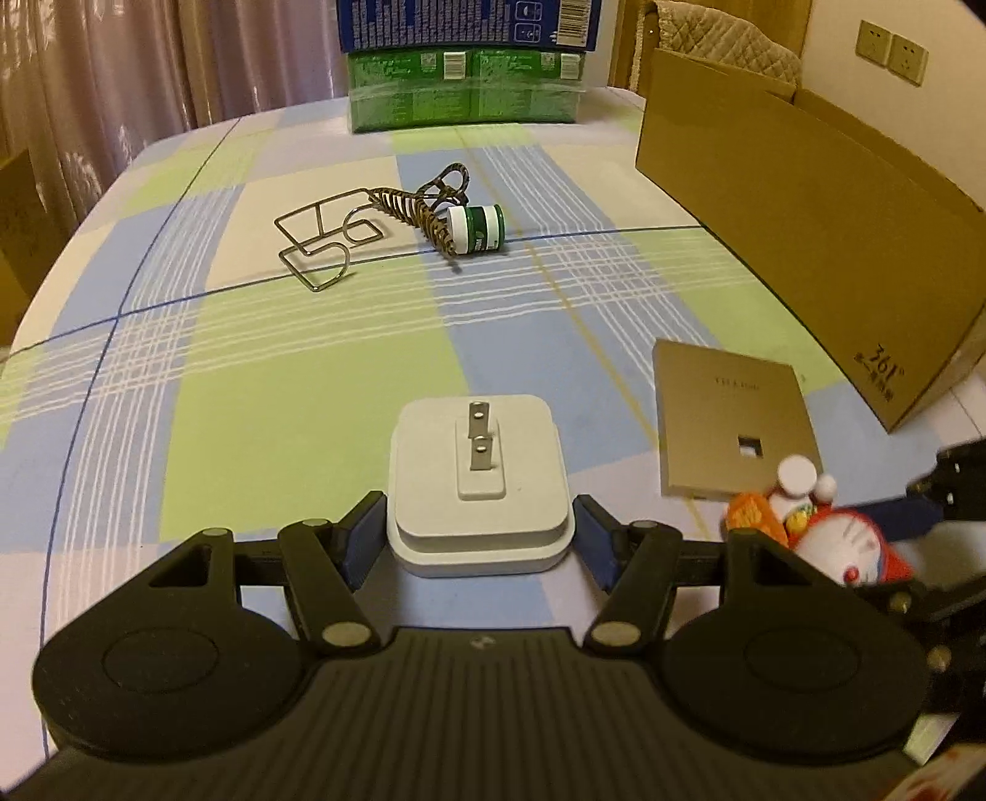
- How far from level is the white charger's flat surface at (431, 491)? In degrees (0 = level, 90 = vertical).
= 1 degree
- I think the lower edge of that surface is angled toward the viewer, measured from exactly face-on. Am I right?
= yep
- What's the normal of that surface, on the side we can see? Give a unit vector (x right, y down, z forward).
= [0.04, -0.64, -0.77]
